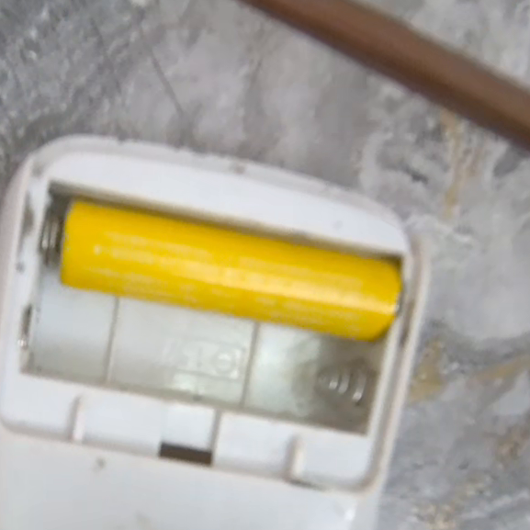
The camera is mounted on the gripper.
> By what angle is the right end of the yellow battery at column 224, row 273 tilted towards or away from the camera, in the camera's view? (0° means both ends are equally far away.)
Away from the camera by 12°.
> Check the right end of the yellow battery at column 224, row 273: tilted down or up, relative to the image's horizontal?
Down.
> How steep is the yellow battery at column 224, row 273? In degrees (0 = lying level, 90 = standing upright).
1°.
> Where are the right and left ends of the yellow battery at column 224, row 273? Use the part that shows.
column 398, row 305 and column 61, row 244
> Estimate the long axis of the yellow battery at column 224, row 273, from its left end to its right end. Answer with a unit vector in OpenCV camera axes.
(0.95, 0.19, 0.25)
